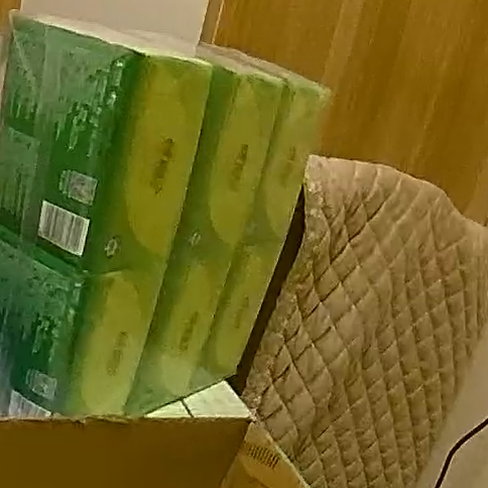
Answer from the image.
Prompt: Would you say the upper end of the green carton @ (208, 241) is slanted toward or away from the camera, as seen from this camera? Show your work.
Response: Ends: upper (251, 61); lower (154, 421)
Axis, lower to upper (right, down, forward): (0.30, -0.89, -0.35)
Result: toward the camera

